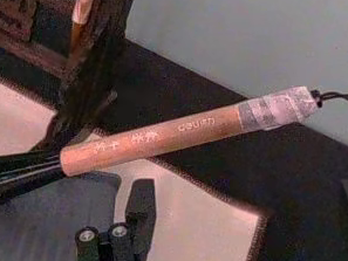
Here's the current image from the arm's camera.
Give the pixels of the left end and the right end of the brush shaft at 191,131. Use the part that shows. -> 60,163 and 315,100
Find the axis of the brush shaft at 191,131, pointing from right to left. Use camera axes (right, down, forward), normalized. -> (-0.95, 0.23, 0.21)
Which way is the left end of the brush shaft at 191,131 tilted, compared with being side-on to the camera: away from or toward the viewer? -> Away
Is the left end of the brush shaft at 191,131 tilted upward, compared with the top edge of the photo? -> No
